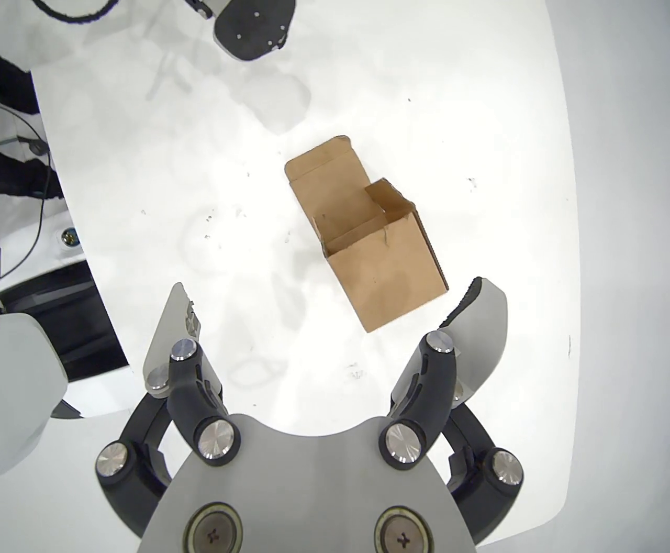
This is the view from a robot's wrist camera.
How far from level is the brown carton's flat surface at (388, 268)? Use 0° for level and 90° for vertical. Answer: 1 degree
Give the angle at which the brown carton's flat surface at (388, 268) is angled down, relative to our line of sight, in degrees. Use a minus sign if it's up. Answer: 10
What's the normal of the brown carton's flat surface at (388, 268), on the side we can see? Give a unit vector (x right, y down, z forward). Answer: x=0.06, y=0.20, z=-0.98
